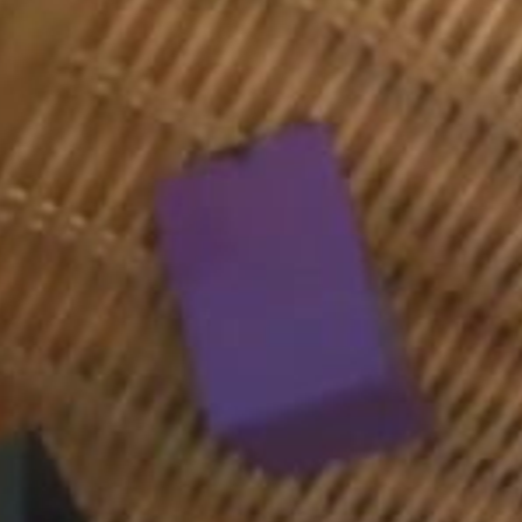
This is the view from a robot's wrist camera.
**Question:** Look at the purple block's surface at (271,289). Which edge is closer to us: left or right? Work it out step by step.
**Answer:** Normal (right, down, forward): x=-0.30, y=-0.26, z=-0.92
Result: Right

